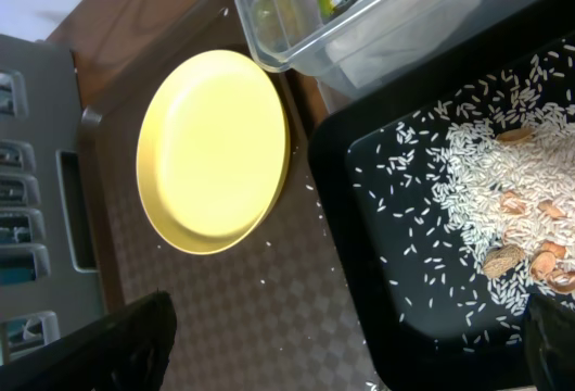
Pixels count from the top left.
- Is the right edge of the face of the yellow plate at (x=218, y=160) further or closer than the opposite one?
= Closer
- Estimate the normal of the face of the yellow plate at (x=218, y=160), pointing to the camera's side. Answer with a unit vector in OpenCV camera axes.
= [-0.57, -0.03, -0.82]
